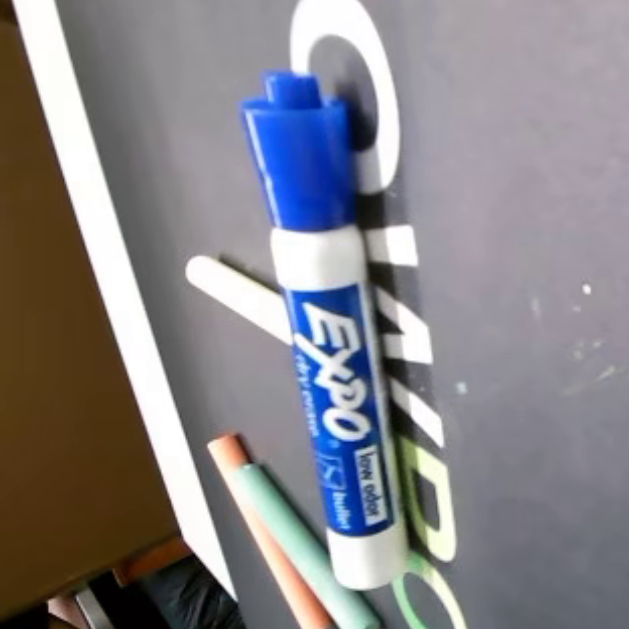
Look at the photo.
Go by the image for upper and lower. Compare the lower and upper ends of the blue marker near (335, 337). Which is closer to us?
Upper

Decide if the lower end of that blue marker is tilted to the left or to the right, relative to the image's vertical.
Right

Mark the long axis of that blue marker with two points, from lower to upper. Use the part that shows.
(377, 586) and (290, 73)

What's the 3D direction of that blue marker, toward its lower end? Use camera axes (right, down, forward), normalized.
(0.14, 0.92, 0.36)

